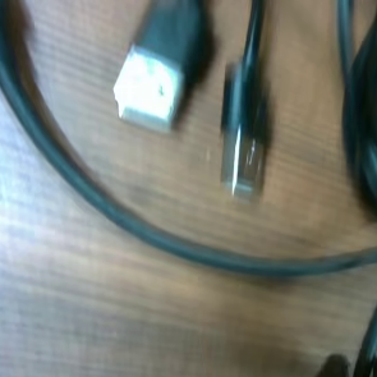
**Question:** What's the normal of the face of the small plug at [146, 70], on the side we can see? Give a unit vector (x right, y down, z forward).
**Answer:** [-0.12, -0.01, -0.99]

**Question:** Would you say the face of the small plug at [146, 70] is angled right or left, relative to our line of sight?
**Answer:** Left

